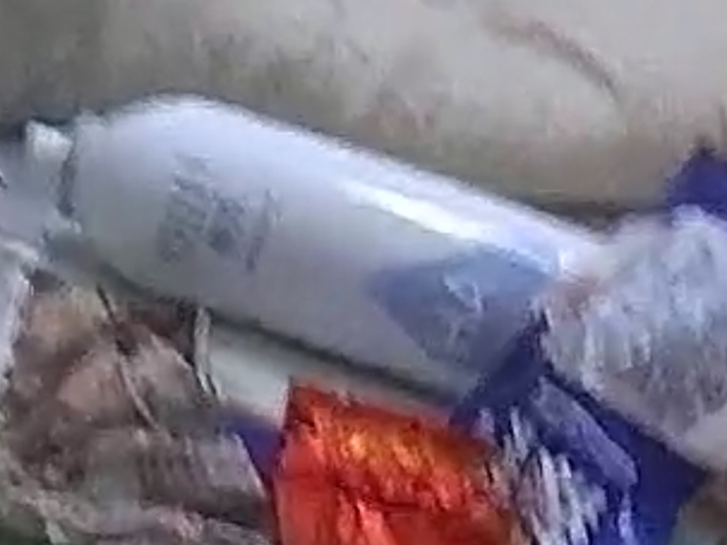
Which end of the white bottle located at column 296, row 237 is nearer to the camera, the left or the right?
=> The right end
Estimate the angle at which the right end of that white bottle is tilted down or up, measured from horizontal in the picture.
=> 18° down
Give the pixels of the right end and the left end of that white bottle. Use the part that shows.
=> column 566, row 334 and column 22, row 153
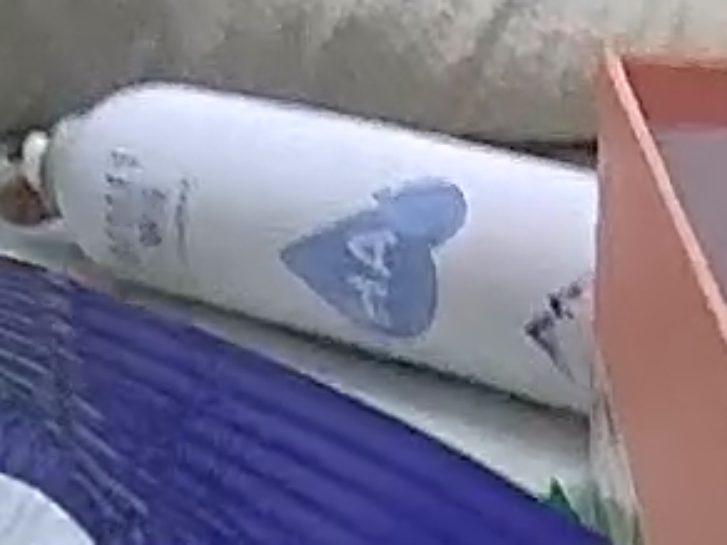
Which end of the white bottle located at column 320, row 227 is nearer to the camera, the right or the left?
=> The right end
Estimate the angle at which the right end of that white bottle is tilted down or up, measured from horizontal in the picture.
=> 17° down
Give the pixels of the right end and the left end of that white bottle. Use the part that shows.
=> column 613, row 324 and column 23, row 146
